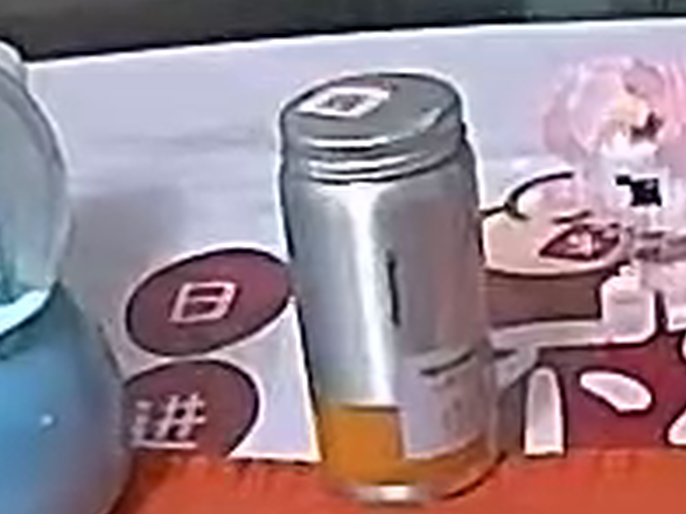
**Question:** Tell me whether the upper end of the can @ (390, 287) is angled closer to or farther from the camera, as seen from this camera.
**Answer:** closer

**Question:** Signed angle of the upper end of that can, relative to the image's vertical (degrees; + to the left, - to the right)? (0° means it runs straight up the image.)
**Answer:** 8

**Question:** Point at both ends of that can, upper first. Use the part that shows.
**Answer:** (362, 73) and (419, 500)

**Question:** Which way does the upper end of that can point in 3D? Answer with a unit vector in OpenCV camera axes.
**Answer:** [-0.14, -0.91, -0.38]

